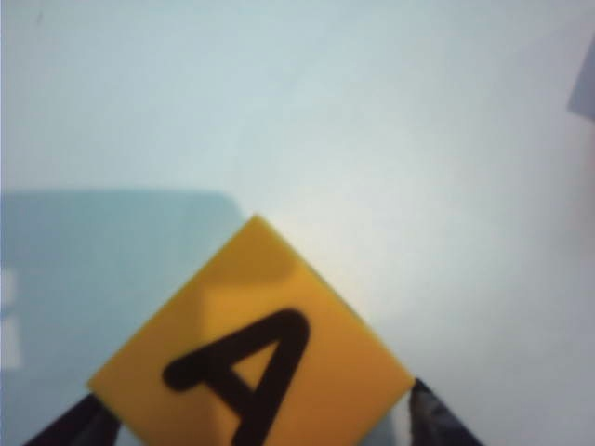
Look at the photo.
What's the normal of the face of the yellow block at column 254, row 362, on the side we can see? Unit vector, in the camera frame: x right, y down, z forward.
[0.04, -0.01, -1.00]
